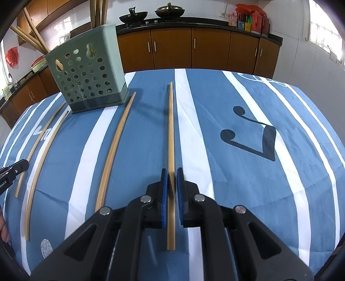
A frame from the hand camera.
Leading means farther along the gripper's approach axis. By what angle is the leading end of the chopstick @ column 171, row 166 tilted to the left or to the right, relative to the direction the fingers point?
To the left by 1 deg.

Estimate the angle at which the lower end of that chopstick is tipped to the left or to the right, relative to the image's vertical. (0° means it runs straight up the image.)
0 deg.

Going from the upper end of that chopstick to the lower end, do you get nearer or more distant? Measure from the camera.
Nearer.

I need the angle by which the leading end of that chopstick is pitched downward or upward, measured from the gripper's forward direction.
Upward by 35 deg.

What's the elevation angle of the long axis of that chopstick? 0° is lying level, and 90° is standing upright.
0 deg.

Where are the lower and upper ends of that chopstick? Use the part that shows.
column 171, row 250 and column 170, row 82

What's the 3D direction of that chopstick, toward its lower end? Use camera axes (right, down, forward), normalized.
(0.01, 0.76, -0.65)

